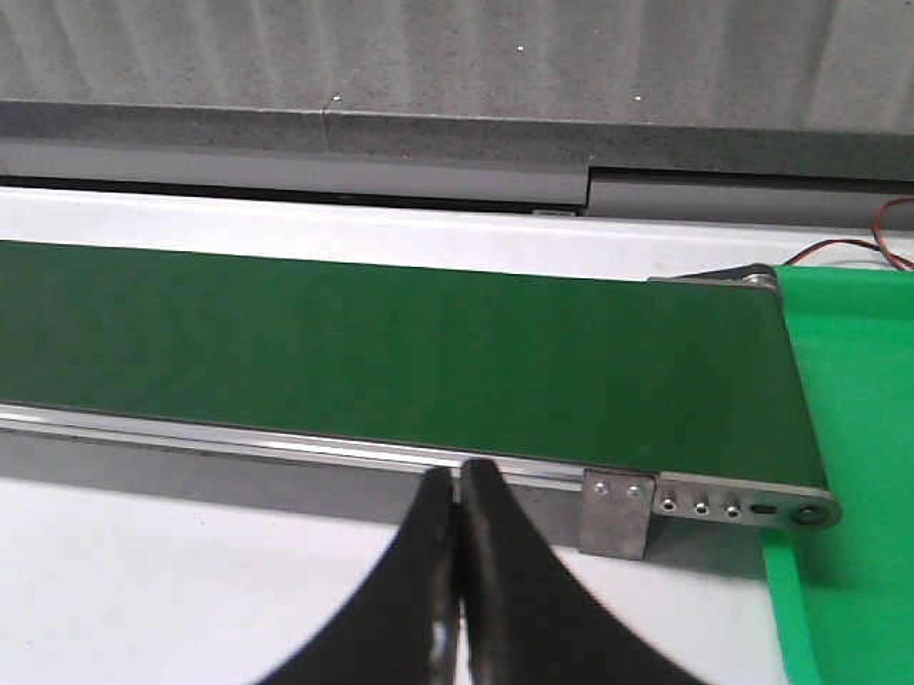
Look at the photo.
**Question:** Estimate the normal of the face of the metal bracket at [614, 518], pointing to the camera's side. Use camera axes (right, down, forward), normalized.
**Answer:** (-0.18, 0.67, -0.72)

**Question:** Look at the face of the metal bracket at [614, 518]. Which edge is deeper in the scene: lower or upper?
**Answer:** Lower

